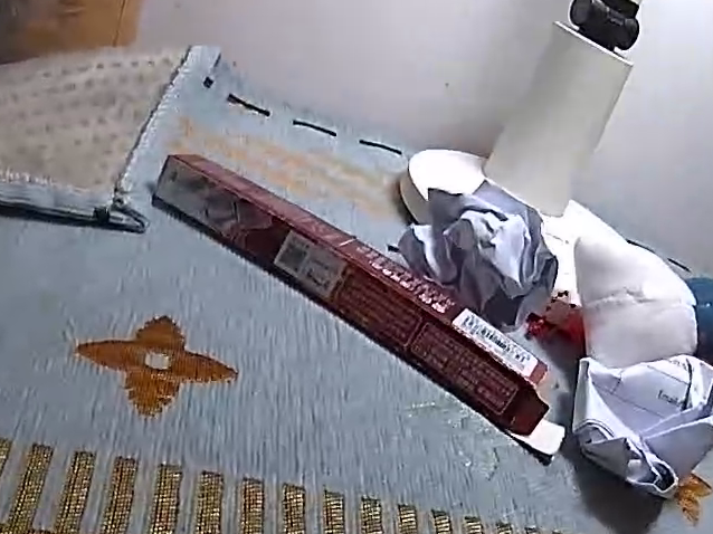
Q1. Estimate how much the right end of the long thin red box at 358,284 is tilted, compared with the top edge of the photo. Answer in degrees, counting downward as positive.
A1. 33

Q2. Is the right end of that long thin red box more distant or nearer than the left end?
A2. nearer

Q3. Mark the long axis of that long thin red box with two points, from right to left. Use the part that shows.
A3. 545,415 and 160,170

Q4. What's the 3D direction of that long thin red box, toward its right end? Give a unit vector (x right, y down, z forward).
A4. [0.82, 0.51, -0.26]

